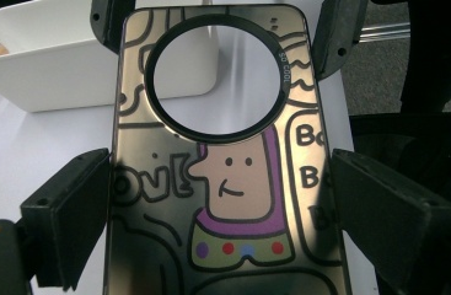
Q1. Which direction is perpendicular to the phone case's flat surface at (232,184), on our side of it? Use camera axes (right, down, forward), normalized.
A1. (0.09, -0.30, -0.95)

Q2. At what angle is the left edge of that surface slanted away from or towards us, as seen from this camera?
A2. towards by 7°

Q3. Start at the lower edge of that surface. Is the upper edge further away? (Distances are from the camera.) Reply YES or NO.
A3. YES

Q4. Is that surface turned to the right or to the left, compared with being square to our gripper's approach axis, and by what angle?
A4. left by 3°

